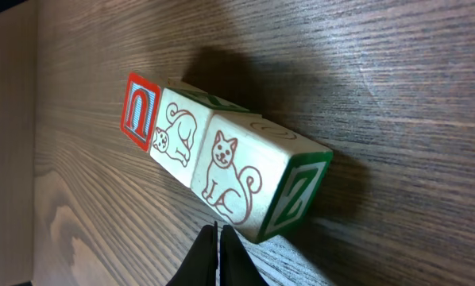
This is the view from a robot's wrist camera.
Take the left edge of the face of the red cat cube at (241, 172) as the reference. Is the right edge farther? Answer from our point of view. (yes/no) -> No.
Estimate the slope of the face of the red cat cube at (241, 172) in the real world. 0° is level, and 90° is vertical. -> 2°.
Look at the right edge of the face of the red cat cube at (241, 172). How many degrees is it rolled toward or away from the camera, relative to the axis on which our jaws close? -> Toward the camera by 43°.
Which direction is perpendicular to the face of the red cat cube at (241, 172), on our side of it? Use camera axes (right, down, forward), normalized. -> (-0.63, 0.03, -0.78)
